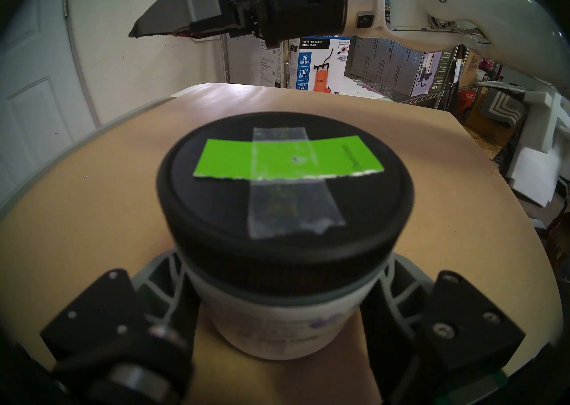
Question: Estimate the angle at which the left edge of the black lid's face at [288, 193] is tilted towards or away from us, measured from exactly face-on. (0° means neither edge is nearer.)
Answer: Towards by 5 degrees.

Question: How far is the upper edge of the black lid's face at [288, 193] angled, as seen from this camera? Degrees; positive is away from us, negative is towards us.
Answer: 45

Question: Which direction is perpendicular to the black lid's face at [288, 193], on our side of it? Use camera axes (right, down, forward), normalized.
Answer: [0.05, -0.67, -0.74]

